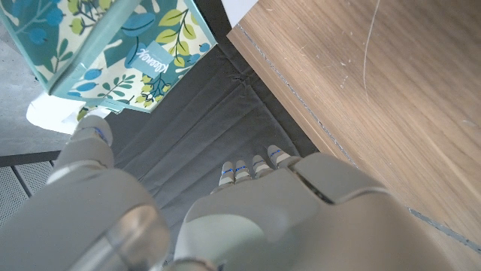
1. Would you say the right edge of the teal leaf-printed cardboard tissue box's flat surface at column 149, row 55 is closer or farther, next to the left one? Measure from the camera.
farther
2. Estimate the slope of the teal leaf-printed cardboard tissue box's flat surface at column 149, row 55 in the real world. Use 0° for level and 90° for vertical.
89 deg
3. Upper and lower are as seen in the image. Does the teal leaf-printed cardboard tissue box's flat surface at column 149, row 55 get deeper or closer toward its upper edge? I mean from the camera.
closer
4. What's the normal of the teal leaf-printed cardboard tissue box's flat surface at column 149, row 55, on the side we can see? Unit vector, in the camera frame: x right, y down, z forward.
[0.62, 0.77, -0.14]
